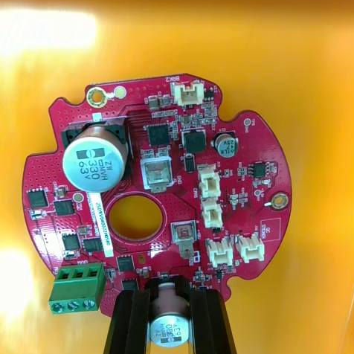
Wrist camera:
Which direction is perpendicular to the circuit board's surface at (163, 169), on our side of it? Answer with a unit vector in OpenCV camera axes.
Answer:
[0.10, 0.34, -0.94]
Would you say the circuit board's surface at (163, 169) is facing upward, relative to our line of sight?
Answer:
No.
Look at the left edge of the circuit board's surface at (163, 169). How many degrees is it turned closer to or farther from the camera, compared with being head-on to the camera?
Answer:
Closer to the camera by 3 degrees.
